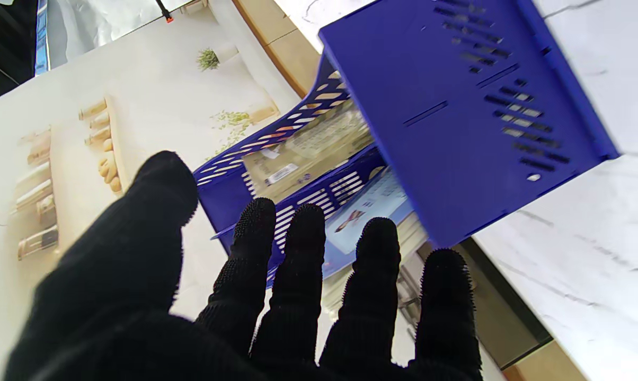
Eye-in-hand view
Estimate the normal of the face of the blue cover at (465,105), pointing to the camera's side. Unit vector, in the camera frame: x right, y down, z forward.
(0.09, -0.08, -0.99)
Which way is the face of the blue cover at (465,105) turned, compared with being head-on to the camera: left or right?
Right.
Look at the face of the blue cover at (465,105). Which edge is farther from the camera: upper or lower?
The upper edge.
